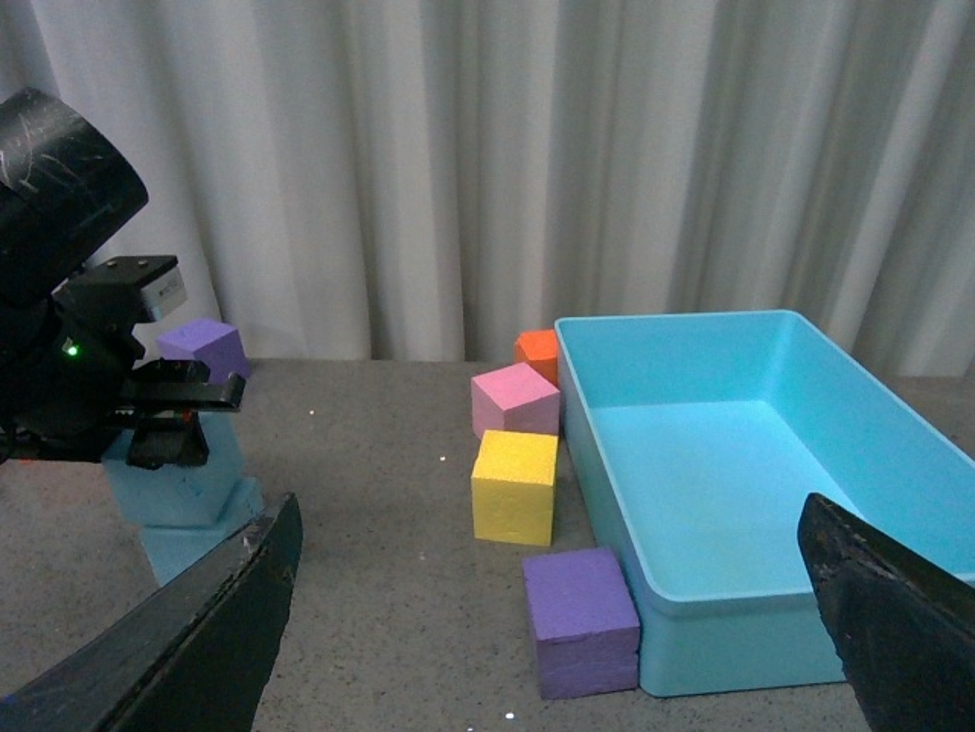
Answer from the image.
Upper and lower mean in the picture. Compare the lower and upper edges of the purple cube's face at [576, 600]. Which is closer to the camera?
lower
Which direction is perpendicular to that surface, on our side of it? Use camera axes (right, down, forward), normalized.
(-0.05, -0.85, -0.52)
